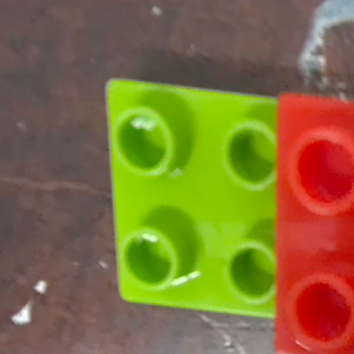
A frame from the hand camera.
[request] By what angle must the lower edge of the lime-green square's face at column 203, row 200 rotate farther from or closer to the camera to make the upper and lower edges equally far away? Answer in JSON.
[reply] {"turn": "closer", "degrees": 5}
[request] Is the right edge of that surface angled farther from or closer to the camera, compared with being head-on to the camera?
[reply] closer
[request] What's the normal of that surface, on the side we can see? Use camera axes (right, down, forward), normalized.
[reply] (-0.49, 0.06, -0.87)
